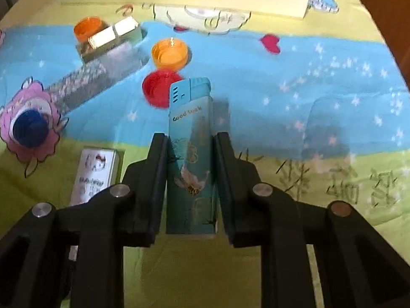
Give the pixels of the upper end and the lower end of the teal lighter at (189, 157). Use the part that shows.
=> (187, 78) and (192, 236)
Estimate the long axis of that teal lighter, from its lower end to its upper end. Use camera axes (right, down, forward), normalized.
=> x=-0.06, y=-0.95, z=0.30
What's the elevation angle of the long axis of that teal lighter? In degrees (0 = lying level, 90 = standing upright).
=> 5°
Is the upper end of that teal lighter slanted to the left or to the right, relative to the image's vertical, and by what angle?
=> left by 2°
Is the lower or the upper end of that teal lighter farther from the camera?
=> upper
